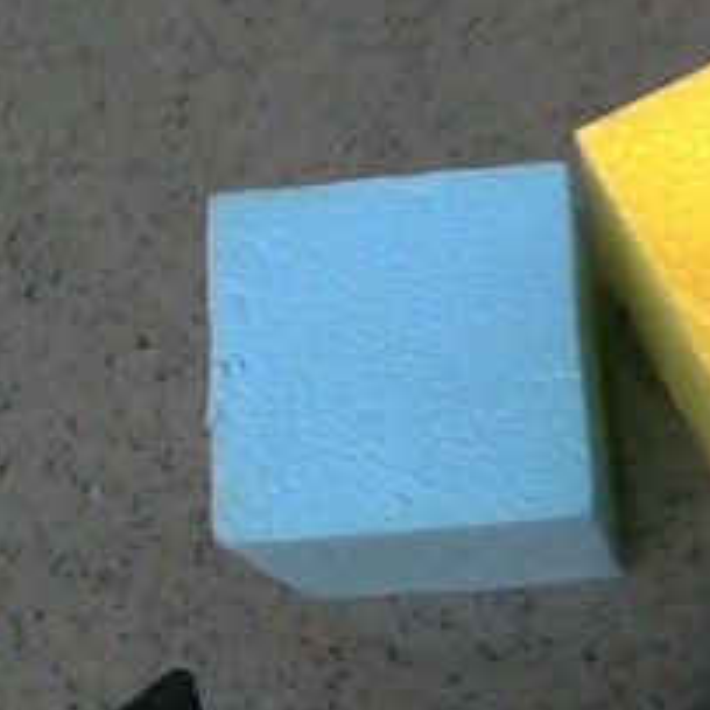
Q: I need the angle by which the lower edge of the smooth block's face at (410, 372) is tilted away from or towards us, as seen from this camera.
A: 18° towards
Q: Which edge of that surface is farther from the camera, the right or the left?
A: left
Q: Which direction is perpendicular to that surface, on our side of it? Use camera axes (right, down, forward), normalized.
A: [-0.26, -0.31, -0.91]
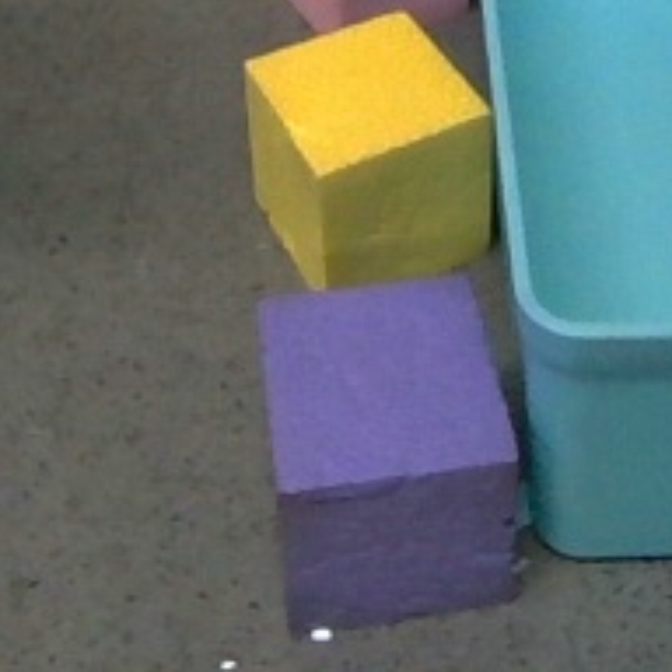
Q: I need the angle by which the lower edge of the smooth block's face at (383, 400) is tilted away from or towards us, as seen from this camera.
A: 37° towards
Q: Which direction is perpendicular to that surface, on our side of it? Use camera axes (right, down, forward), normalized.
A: [-0.03, -0.64, -0.77]
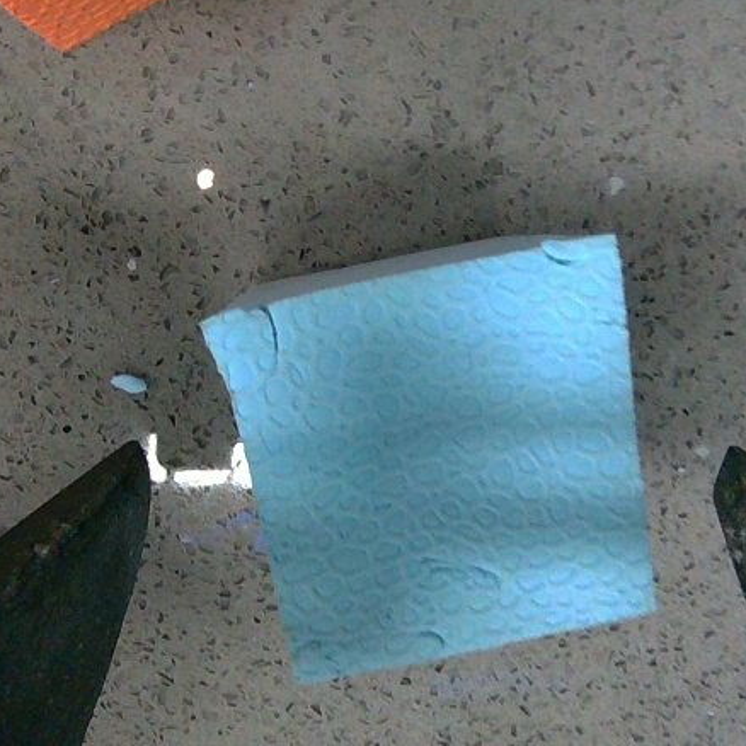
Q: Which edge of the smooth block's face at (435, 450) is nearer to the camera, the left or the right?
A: left
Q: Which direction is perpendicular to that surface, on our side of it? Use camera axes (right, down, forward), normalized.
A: [0.09, 0.16, -0.98]
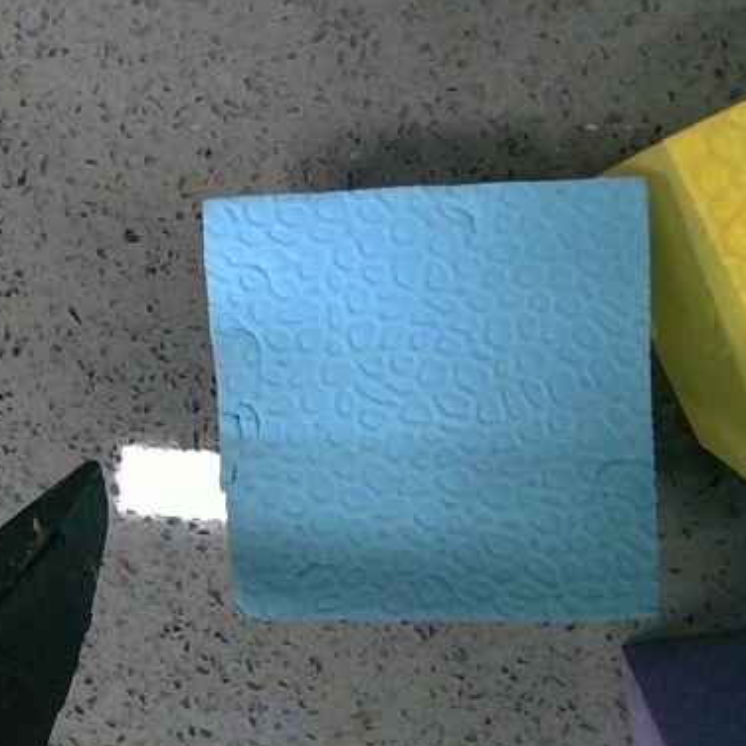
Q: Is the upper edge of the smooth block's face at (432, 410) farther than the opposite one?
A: no
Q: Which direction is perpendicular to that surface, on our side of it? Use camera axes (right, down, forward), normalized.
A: [-0.10, 0.12, -0.99]
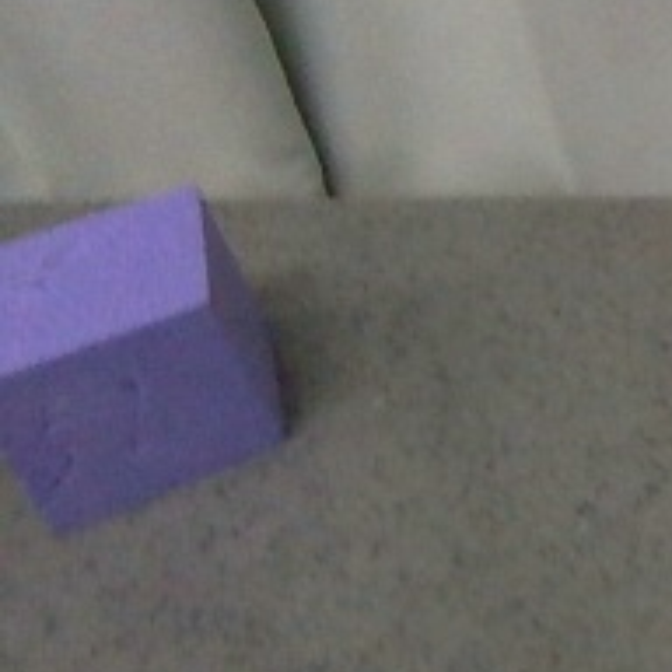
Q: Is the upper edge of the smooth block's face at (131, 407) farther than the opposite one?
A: no
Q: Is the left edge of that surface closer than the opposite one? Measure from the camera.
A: yes
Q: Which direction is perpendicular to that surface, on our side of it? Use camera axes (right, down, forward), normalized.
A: [0.20, 0.65, -0.73]
